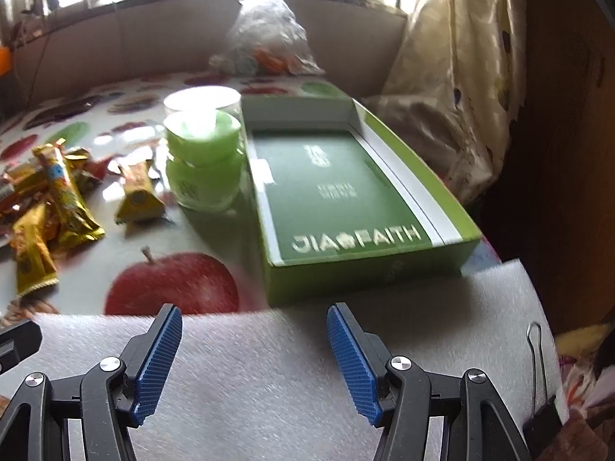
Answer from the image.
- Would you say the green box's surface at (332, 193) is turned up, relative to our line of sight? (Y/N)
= Y
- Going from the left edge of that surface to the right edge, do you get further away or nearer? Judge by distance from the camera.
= Further away
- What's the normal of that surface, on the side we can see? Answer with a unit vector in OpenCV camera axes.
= [0.13, -0.70, -0.70]
